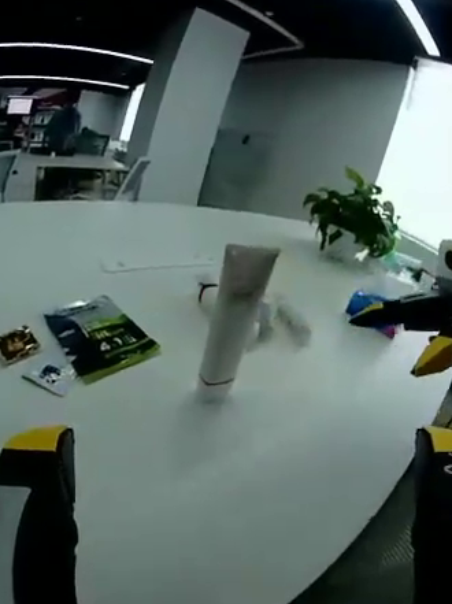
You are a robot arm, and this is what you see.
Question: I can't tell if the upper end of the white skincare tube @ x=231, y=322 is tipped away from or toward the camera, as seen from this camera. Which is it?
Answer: toward

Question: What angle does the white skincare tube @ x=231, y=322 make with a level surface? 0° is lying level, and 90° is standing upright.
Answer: 88 degrees

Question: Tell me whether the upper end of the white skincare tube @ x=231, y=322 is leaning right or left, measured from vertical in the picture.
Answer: right

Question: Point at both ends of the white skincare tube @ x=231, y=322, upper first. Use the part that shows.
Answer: x=253, y=242 and x=210, y=402

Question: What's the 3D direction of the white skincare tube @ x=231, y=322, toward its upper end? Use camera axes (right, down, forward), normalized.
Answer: x=0.22, y=-0.86, z=-0.46

